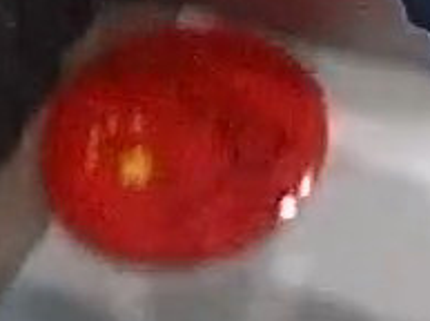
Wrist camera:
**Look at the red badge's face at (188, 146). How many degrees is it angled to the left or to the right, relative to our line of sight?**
10° to the left.

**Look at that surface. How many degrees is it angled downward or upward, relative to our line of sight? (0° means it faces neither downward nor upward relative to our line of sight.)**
20° upward.

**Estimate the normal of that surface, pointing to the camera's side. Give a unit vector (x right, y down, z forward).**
x=-0.15, y=-0.32, z=-0.93

